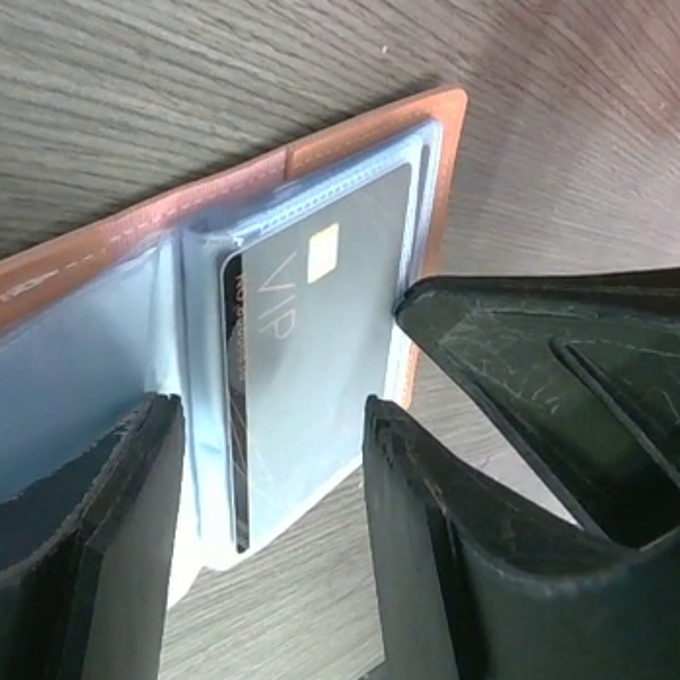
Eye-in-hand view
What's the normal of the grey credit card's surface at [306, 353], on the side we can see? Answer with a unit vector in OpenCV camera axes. x=0.79, y=0.40, z=-0.46
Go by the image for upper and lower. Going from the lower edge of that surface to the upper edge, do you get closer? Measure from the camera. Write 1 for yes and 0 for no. 1
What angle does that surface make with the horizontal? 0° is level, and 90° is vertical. 3°
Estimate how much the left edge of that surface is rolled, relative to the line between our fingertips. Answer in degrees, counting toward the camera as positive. 49
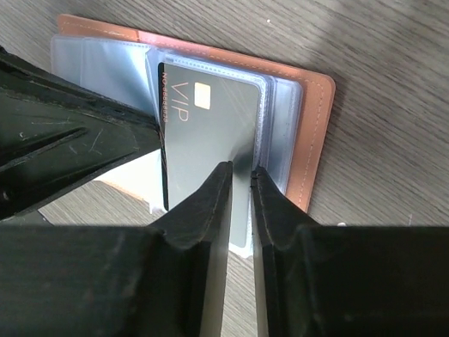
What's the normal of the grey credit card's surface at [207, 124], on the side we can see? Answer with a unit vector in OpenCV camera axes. x=-0.53, y=0.42, z=-0.74
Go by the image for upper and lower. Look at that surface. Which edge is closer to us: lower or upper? the upper edge
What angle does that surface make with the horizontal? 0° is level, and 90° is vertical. 1°
